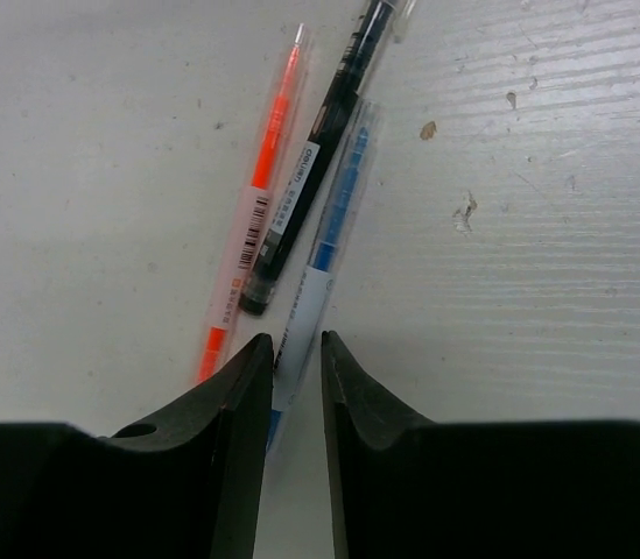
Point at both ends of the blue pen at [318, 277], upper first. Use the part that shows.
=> [372, 102] and [264, 450]
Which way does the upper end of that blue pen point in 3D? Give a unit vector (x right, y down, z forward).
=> [0.29, -0.94, -0.16]
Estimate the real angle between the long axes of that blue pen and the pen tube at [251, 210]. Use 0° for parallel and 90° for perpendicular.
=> 2°
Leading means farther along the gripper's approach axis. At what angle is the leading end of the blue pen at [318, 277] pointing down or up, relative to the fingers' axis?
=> up by 50°
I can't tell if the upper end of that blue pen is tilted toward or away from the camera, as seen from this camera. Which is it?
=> toward
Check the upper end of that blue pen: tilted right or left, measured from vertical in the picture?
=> right
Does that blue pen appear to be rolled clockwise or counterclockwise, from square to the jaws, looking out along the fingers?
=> clockwise
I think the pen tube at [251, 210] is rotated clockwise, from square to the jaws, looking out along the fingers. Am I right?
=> yes
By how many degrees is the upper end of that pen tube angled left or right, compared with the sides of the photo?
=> right by 16°
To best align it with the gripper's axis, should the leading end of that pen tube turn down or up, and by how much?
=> turn it down by 48°
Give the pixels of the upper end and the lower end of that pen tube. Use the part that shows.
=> [305, 25] and [201, 382]
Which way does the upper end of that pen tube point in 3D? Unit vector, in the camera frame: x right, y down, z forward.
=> [0.30, -0.95, -0.13]
